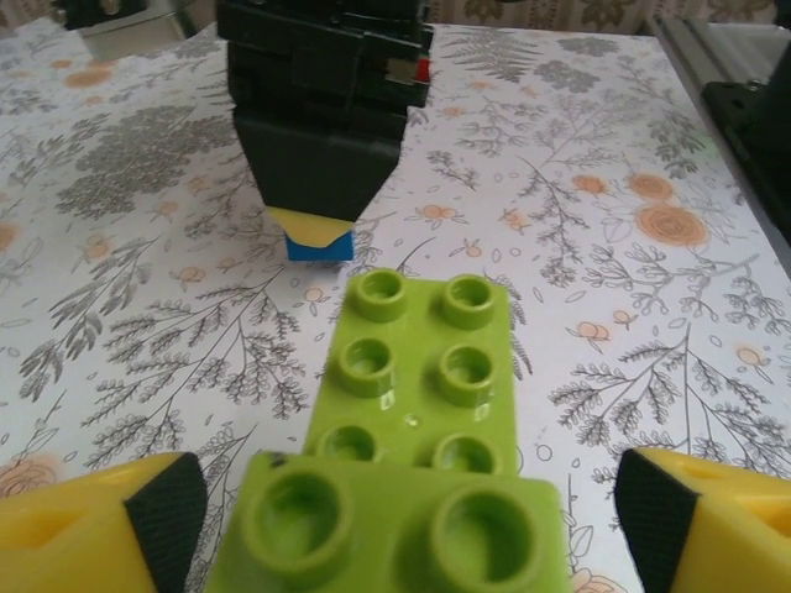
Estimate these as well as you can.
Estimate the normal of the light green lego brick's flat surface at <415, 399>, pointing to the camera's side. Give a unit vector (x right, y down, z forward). (0.01, -0.66, -0.75)
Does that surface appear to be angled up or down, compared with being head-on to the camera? up
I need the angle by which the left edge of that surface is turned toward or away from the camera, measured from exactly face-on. toward the camera by 3 degrees
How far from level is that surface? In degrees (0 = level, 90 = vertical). 4 degrees
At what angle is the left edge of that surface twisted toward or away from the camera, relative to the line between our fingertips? toward the camera by 2 degrees
